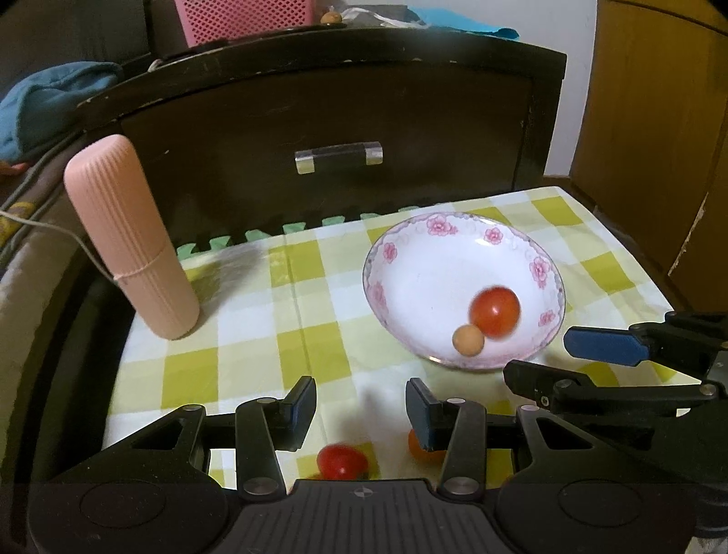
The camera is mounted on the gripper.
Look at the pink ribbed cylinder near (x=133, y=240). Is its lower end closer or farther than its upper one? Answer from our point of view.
Farther.
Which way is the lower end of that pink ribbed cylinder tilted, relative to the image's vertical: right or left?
Right.
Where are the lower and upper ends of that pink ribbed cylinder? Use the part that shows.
(x=186, y=332) and (x=91, y=144)
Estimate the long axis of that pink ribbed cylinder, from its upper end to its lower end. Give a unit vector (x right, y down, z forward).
[0.01, 0.71, 0.71]
